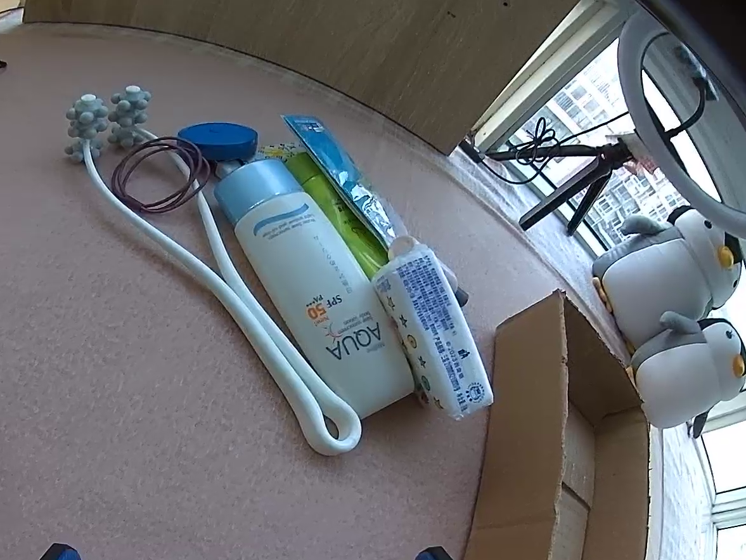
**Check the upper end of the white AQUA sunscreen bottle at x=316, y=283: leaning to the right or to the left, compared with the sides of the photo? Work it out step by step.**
Ends: upper x=238, y=168; lower x=384, y=406
Result: To the left

